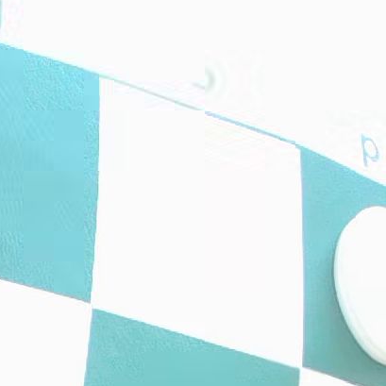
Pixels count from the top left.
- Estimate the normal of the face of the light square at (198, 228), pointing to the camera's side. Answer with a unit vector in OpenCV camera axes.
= [0.42, -0.44, -0.79]
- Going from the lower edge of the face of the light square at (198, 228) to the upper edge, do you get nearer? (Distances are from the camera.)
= no
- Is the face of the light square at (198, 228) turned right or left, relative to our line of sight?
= right
